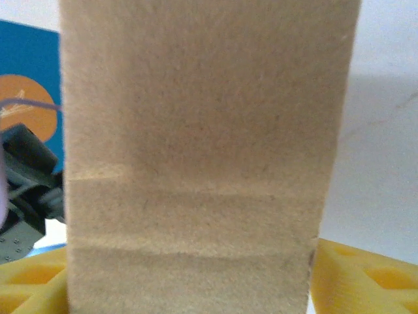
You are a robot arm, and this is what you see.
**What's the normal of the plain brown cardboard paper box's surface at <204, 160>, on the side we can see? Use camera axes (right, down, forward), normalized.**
[0.03, 0.22, -0.97]

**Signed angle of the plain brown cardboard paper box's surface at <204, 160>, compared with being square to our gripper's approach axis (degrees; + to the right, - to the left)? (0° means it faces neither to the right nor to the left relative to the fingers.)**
2

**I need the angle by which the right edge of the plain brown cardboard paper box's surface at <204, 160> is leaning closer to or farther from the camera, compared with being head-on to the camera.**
1° farther

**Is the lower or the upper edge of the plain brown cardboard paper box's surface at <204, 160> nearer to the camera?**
upper

